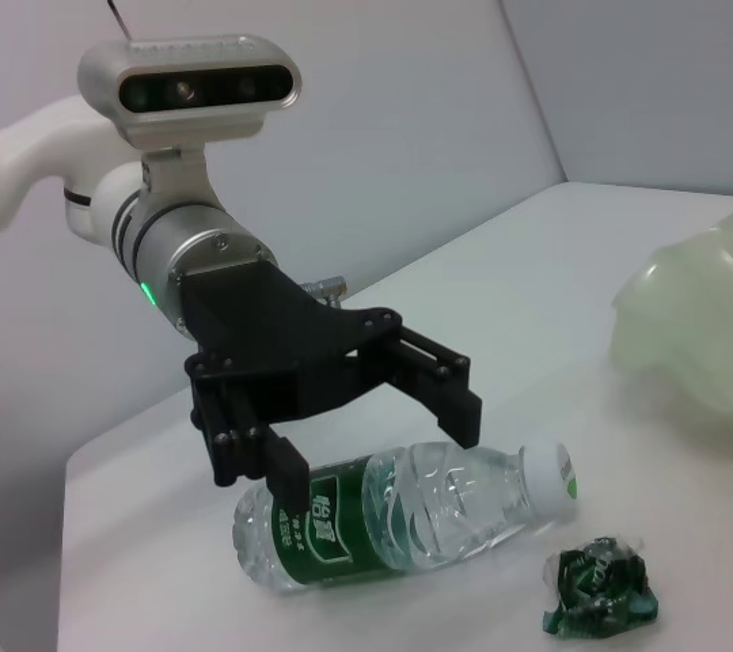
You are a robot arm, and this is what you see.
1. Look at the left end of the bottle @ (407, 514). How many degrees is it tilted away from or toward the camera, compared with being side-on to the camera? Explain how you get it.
Ends: left (238, 564); right (572, 466)
Axis, right to left (right, down, forward): x=-0.92, y=0.32, z=0.23
Result: Away by 15 degrees
